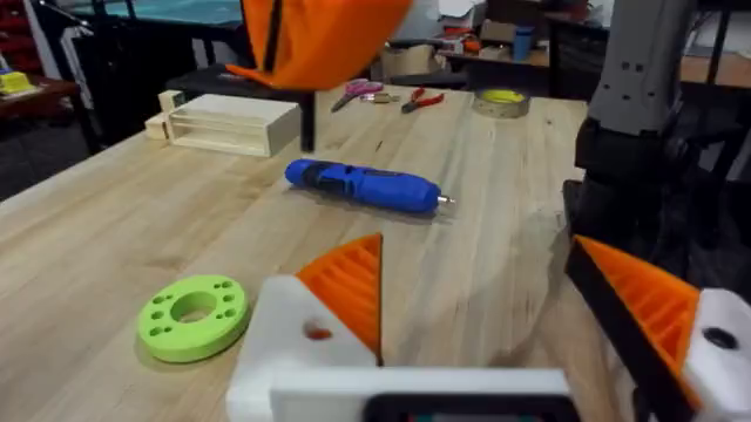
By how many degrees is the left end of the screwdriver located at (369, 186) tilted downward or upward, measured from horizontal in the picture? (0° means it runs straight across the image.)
11° up.
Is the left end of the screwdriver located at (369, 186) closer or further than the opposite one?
Further.
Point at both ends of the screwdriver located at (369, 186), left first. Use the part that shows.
(285, 169) and (453, 203)
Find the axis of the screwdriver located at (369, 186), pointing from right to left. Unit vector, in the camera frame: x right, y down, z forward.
[-0.91, -0.20, 0.36]
